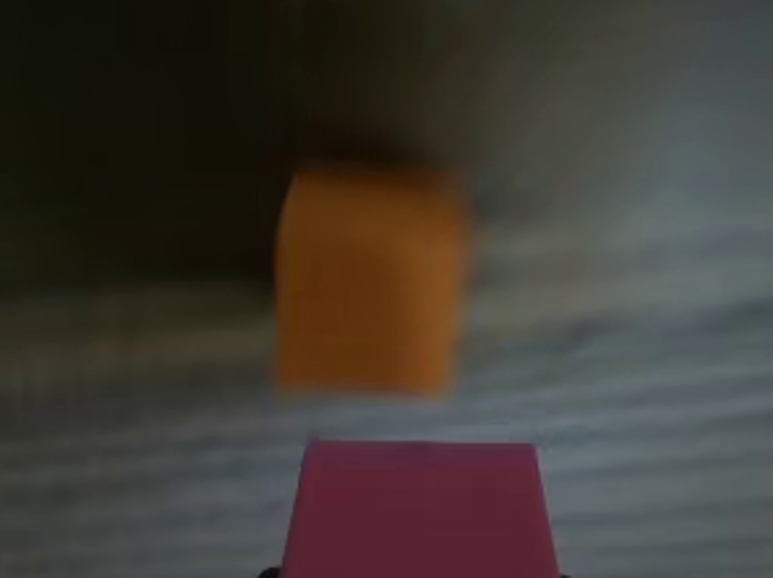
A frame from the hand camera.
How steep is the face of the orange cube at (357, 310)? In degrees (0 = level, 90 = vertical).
7 degrees.
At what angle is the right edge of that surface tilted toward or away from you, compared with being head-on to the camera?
Toward me by 3 degrees.
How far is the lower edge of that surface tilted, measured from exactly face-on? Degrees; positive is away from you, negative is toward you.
16
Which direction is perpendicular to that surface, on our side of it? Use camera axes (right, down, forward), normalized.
[-0.02, 0.26, -0.97]
